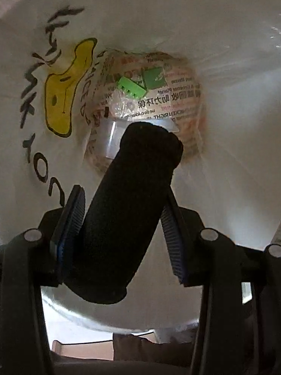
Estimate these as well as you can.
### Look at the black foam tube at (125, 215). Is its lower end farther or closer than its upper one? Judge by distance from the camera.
Closer

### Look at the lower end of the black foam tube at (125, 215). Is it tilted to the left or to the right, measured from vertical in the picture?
To the left

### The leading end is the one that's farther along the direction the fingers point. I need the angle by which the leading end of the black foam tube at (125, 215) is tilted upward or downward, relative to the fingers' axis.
Upward by 46°

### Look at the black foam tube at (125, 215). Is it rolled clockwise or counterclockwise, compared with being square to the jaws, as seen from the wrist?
Clockwise

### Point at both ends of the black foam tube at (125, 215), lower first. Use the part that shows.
(89, 301) and (157, 126)

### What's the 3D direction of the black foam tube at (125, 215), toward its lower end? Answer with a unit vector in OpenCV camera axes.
[-0.32, 0.91, -0.27]

